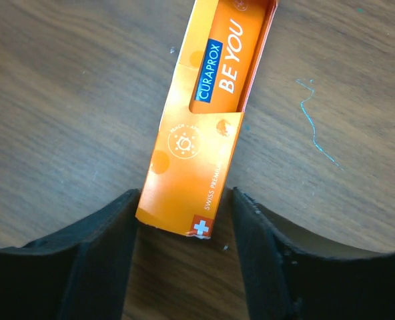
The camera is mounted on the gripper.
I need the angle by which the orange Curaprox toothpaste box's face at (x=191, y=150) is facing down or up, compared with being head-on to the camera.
2° up.
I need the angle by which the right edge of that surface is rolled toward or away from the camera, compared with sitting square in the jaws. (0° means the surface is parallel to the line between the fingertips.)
4° toward the camera.
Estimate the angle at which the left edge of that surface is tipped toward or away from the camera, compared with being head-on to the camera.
4° away from the camera.
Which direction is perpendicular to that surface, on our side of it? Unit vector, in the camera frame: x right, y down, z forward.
(-0.04, 0.00, -1.00)
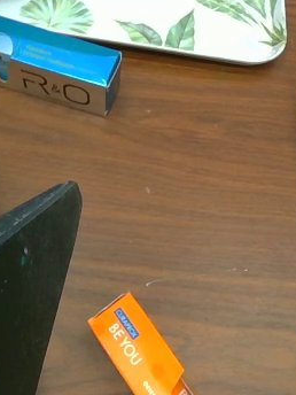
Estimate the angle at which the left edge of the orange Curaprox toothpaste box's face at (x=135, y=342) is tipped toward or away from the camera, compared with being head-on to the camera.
4° toward the camera.
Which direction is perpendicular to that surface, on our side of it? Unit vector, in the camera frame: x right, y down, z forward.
(0.09, -0.39, -0.92)
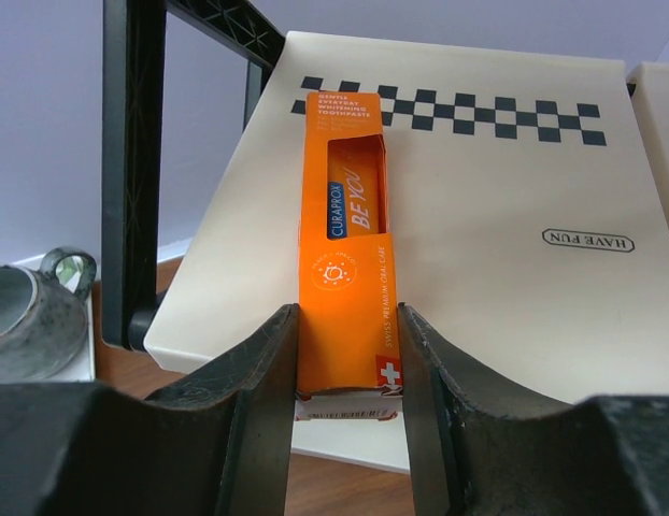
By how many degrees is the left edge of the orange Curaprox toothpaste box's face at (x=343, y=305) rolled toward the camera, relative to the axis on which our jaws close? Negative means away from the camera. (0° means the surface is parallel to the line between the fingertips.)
0
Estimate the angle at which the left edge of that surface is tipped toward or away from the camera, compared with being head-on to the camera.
1° away from the camera.
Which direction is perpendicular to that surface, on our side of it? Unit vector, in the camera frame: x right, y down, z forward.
(-0.03, -0.57, -0.82)
